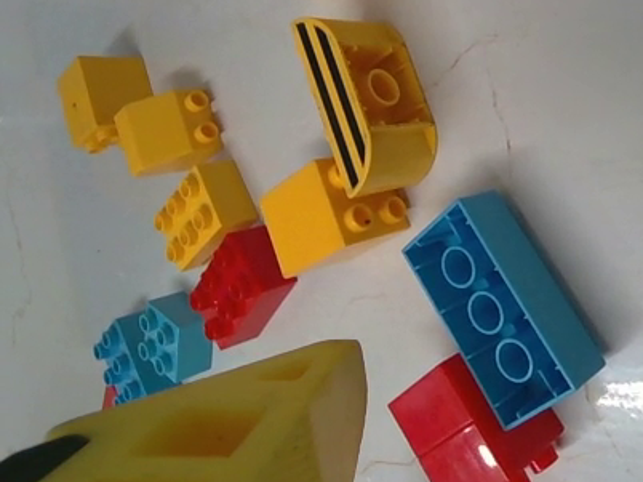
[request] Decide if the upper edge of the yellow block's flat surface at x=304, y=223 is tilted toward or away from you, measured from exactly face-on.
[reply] toward me
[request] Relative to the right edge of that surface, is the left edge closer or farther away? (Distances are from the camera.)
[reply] farther away
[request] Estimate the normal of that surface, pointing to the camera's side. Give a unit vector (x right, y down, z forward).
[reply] x=-0.77, y=0.19, z=-0.60
